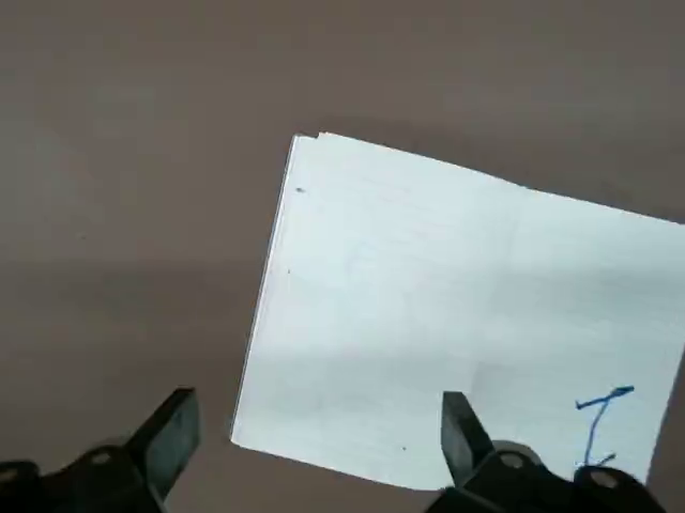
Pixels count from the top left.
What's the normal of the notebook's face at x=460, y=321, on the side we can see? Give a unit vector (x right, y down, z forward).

[-0.01, 0.07, -1.00]

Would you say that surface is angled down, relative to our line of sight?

yes

